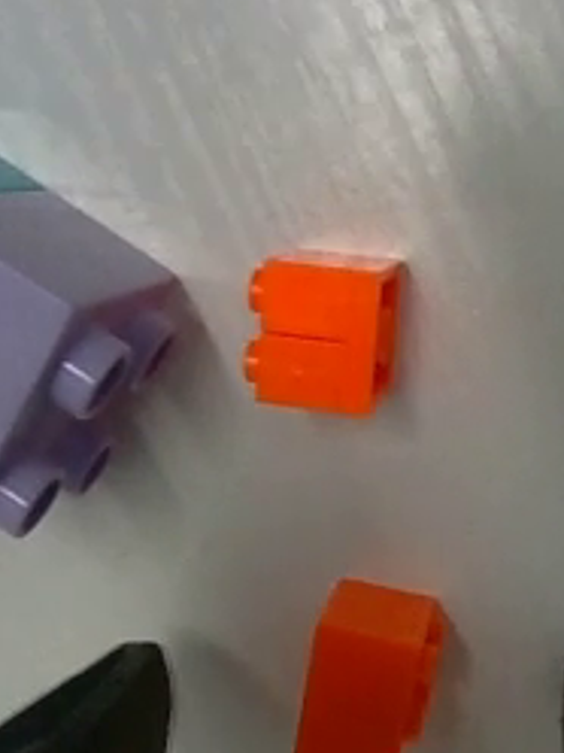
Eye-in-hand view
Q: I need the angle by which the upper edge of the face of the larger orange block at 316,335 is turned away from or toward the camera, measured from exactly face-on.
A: Toward the camera by 7°
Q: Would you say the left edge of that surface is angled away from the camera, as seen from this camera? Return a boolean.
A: True
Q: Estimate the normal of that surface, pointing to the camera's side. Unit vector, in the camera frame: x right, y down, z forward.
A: [-0.27, 0.15, -0.95]
